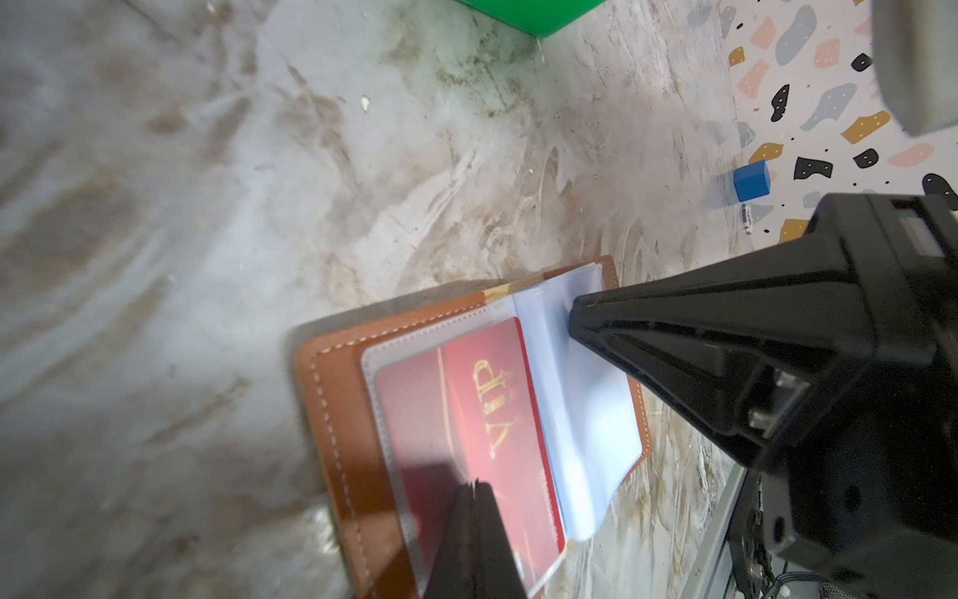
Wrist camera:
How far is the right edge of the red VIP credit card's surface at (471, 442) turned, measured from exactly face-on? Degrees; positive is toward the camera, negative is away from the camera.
-40
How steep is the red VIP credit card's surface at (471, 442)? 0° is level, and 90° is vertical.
1°
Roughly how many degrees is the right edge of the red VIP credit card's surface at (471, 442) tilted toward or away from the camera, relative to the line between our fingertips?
40° away
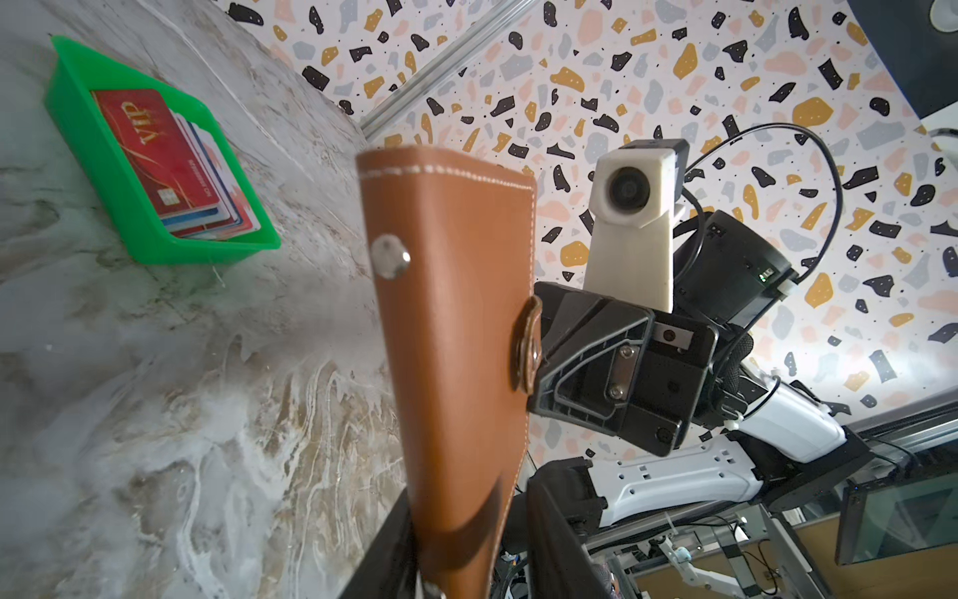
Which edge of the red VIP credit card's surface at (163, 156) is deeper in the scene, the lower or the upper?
upper
